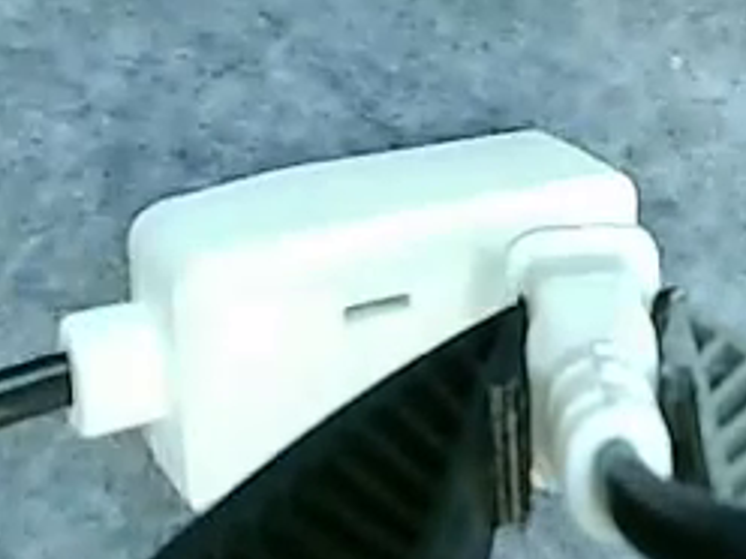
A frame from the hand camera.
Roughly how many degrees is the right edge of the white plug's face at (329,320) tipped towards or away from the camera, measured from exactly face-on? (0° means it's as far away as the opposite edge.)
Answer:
5° away
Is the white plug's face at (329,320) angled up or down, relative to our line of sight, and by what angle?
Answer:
20° down
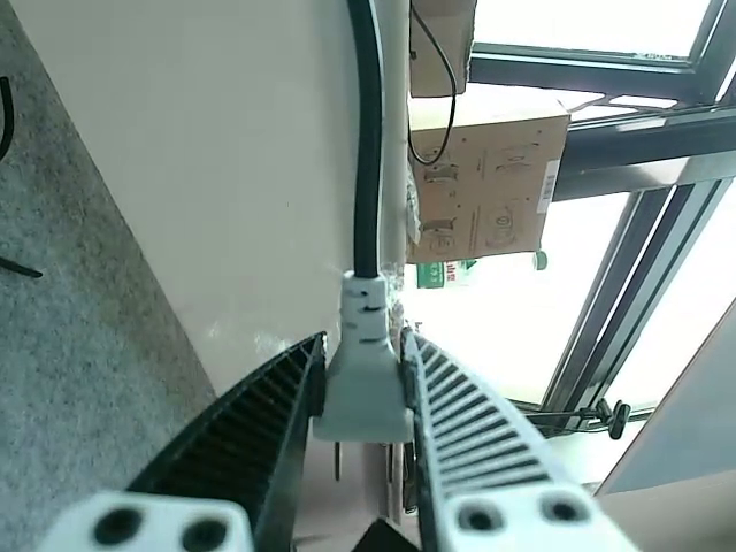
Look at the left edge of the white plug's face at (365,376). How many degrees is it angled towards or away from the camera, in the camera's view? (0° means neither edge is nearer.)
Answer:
9° away
